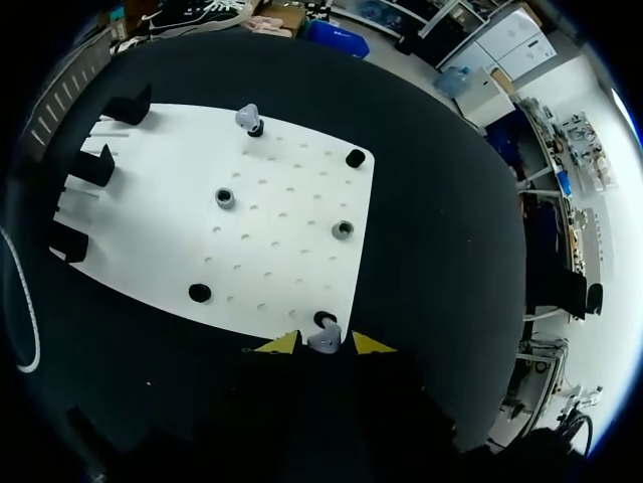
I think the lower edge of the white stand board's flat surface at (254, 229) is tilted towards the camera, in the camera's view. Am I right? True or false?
true
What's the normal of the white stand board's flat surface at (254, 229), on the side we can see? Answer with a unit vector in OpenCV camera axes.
[0.29, -0.17, -0.94]
